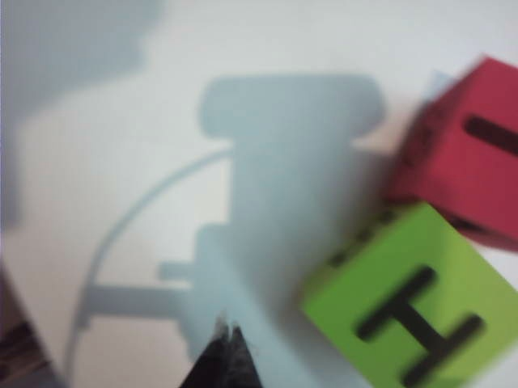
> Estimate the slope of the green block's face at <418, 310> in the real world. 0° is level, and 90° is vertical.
2°
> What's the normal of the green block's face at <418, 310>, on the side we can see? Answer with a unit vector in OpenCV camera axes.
x=-0.12, y=-0.04, z=-0.99
